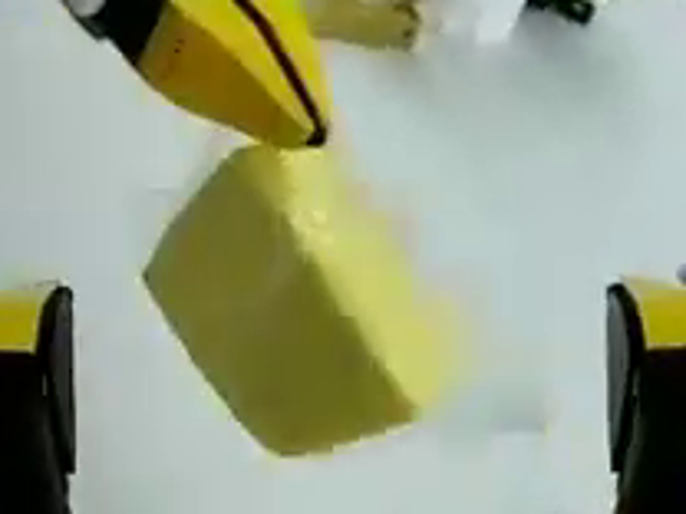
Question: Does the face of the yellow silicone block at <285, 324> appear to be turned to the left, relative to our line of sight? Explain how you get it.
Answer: Normal (right, down, forward): (-0.52, 0.27, -0.81)
Result: yep

